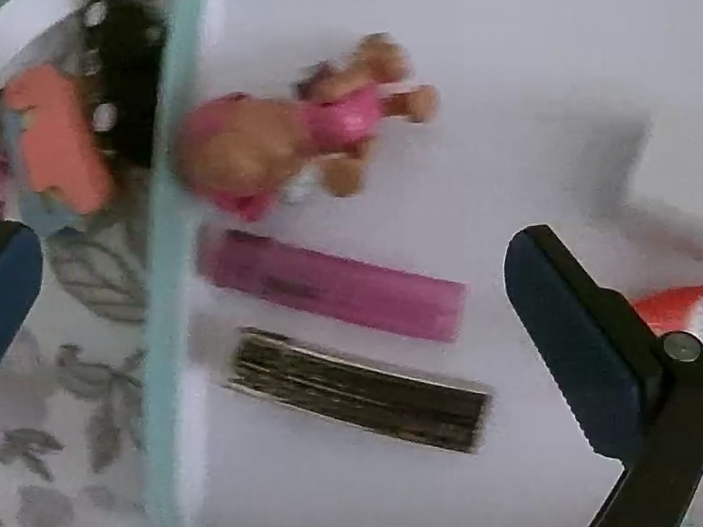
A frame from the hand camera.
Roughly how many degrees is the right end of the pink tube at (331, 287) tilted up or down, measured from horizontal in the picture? down by 14 degrees
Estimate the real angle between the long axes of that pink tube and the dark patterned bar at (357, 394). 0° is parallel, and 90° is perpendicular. 4 degrees
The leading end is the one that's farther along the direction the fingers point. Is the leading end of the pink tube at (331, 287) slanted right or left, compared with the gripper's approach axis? left
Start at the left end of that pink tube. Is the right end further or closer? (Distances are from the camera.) closer
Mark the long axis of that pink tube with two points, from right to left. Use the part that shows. (462, 317) and (201, 250)
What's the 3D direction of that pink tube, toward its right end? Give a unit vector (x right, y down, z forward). x=0.96, y=0.24, z=-0.17
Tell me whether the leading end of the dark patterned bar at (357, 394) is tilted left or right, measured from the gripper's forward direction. left
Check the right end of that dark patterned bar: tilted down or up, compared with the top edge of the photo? down
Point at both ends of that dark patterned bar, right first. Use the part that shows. (485, 426) and (232, 352)
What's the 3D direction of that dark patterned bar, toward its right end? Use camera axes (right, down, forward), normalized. x=0.95, y=0.28, z=-0.11
